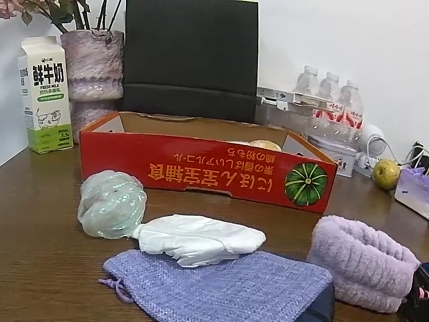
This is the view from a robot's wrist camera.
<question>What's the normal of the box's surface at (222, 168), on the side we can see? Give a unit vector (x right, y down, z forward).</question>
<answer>x=0.06, y=0.30, z=-0.95</answer>
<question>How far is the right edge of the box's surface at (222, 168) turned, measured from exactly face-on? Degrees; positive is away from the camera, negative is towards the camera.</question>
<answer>5</answer>
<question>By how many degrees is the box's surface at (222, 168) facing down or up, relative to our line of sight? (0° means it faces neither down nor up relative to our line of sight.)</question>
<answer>down by 19°</answer>
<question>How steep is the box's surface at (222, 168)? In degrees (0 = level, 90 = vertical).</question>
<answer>87°</answer>
